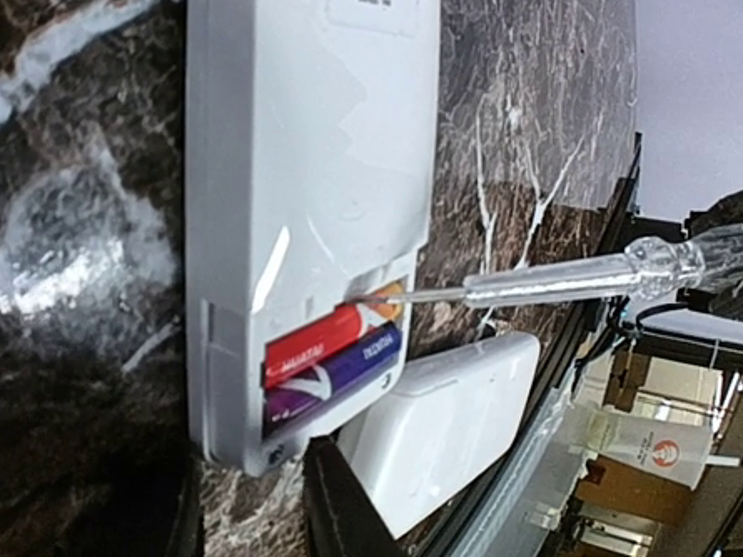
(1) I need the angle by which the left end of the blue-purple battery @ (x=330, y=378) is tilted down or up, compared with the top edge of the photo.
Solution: 29 deg down
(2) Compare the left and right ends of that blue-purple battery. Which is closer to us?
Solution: left
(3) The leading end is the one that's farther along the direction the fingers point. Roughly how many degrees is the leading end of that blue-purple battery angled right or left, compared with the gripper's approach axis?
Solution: 48 deg right
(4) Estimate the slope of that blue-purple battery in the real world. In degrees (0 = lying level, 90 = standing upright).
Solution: 2 deg
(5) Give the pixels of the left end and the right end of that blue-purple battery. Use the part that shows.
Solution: (x=256, y=417) and (x=402, y=337)
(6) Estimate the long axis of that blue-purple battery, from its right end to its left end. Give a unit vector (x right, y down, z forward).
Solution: [-0.57, 0.24, -0.79]
